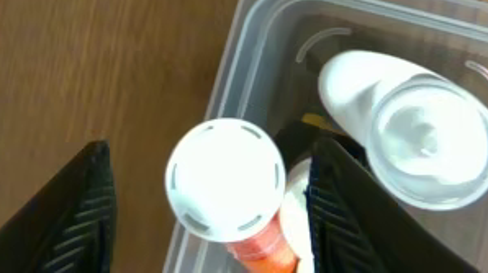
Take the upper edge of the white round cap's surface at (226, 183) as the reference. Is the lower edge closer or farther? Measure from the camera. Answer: Farther
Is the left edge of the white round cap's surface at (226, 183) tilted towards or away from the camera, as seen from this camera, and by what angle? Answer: 8° away from the camera
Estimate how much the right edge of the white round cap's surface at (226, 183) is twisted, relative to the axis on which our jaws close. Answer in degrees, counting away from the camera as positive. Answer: -9
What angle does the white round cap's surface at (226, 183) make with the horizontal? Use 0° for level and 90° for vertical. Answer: 9°
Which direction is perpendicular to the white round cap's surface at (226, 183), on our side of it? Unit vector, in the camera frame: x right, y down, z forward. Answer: x=-0.10, y=0.10, z=-0.99
